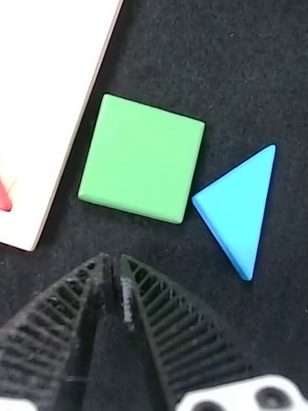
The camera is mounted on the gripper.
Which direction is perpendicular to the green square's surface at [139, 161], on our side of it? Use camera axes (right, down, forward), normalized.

x=0.14, y=-0.06, z=-0.99

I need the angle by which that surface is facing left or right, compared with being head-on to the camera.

right by 6 degrees

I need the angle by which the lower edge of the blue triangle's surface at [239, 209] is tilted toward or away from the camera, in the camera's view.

toward the camera by 3 degrees

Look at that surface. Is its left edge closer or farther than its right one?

closer

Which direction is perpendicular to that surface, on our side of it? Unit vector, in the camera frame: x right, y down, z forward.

x=0.12, y=-0.07, z=-0.99

